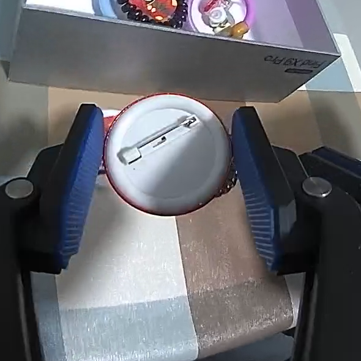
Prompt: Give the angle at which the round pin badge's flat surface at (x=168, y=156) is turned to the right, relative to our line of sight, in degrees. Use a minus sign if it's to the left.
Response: -2

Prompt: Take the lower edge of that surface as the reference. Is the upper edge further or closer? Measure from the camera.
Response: further

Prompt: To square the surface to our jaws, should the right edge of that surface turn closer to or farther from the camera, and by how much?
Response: turn it 3° farther from the camera

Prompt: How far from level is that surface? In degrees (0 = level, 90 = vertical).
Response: 28°

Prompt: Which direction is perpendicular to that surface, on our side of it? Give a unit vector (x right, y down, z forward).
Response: (-0.01, -0.22, -0.97)

